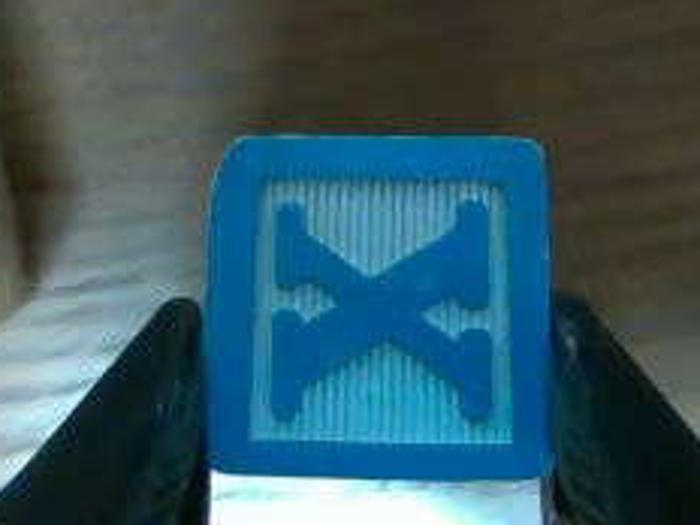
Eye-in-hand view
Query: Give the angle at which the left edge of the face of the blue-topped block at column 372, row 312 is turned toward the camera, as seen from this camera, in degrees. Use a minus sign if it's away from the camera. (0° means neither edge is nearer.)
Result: -1
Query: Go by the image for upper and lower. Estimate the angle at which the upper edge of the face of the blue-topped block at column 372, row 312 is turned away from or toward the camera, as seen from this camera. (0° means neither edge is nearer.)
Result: away by 3°
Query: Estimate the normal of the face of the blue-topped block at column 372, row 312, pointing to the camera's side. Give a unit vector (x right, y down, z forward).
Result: x=-0.03, y=-0.10, z=-0.99
